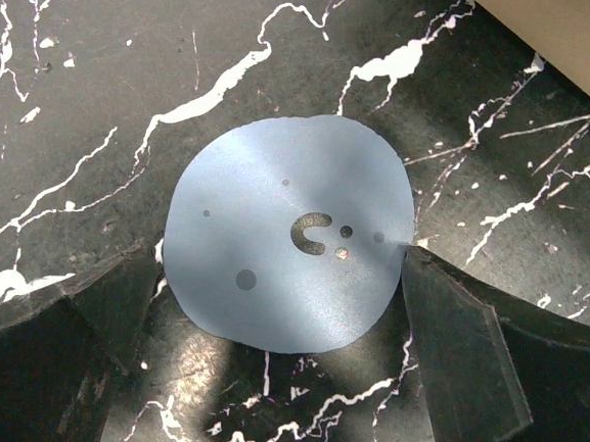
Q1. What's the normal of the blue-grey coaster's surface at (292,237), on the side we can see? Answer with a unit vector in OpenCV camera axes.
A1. x=0.00, y=-0.09, z=-1.00

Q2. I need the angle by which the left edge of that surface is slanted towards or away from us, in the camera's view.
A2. 0 degrees

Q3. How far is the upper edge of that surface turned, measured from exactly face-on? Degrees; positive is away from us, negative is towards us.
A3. 3

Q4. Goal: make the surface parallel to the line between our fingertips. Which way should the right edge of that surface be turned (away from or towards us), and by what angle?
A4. 0 degrees

